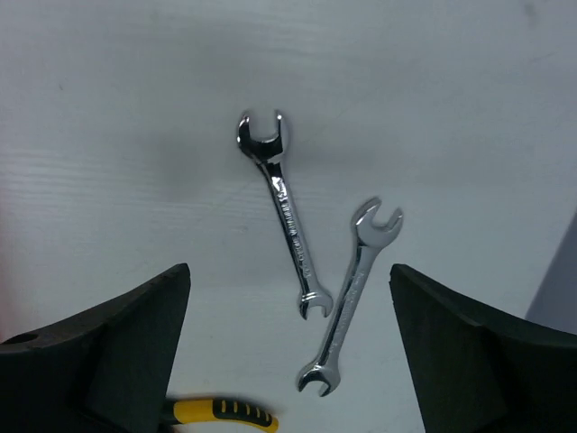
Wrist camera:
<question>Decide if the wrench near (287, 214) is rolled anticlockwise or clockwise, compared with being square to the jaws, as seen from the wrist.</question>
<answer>anticlockwise</answer>
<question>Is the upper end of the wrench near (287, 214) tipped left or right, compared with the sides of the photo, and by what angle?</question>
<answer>18° left</answer>
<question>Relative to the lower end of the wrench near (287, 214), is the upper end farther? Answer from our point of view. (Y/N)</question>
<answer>N</answer>
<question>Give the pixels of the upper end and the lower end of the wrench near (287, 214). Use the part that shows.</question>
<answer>(253, 110) and (321, 318)</answer>
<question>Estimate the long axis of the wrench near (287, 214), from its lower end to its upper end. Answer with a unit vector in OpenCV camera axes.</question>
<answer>(-0.27, -0.85, -0.46)</answer>
